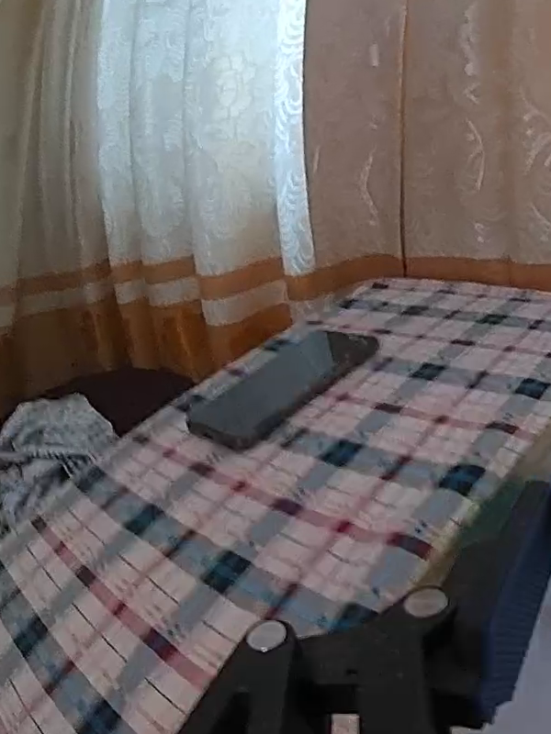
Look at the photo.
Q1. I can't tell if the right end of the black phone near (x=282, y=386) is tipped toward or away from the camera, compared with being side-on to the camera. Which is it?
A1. away from the camera

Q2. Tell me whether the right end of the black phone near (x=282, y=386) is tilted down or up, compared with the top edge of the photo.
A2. up

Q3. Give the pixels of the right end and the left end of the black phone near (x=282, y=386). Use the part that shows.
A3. (x=371, y=328) and (x=198, y=447)

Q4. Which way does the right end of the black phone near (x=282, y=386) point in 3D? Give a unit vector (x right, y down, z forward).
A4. (0.73, -0.42, 0.54)

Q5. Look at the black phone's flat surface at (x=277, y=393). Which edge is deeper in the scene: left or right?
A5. the left edge

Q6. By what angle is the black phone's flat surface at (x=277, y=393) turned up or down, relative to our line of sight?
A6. 63 degrees up

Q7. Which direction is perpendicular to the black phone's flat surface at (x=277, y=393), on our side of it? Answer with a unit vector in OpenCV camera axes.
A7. (-0.21, -0.89, -0.41)

